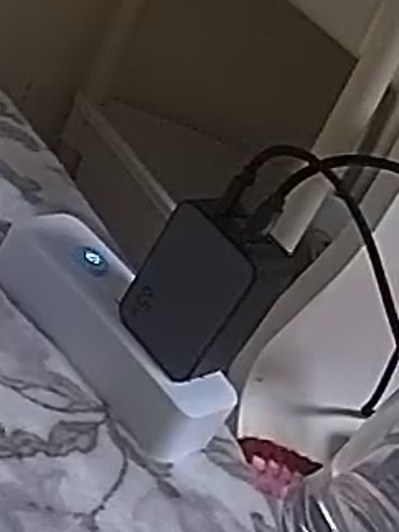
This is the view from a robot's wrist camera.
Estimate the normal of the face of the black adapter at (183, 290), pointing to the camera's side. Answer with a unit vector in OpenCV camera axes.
(-0.49, 0.14, -0.86)
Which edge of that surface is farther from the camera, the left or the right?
Left.
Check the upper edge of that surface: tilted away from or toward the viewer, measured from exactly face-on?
Toward.
